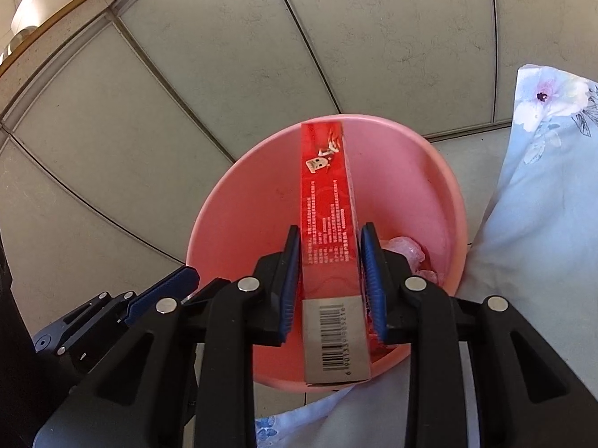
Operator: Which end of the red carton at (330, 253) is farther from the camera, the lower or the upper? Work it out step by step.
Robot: Ends: lower (336, 383); upper (325, 121)
Axis, upper to lower (right, down, forward): (-0.02, 0.90, -0.44)
Result: Upper.
